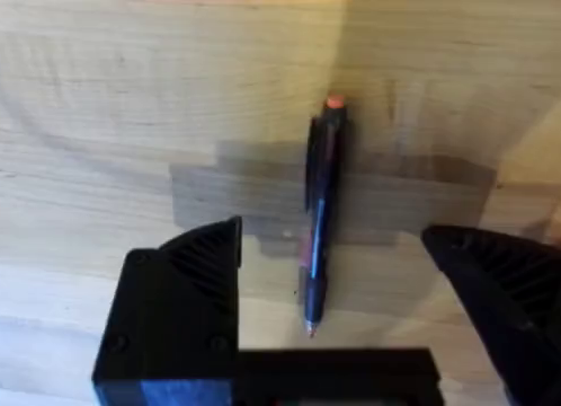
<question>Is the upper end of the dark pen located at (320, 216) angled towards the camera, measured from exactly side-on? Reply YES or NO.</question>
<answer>YES</answer>
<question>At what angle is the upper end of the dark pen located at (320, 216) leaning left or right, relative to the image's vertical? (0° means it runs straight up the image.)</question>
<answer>right by 4 degrees</answer>
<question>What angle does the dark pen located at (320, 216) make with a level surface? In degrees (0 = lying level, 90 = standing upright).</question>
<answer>0 degrees</answer>
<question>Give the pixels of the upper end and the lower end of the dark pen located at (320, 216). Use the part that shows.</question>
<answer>(328, 95) and (312, 336)</answer>
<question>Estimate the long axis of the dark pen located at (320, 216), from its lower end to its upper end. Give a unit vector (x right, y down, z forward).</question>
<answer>[0.00, -0.85, -0.52]</answer>
